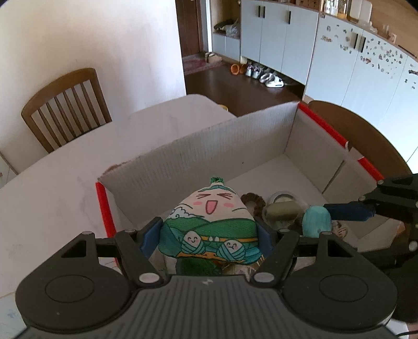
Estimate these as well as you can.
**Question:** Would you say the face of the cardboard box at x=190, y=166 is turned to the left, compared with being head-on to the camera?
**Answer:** no

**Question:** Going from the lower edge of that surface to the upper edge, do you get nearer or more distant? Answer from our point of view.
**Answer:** nearer

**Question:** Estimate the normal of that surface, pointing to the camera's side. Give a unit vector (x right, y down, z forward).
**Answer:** (0.49, 0.63, -0.60)

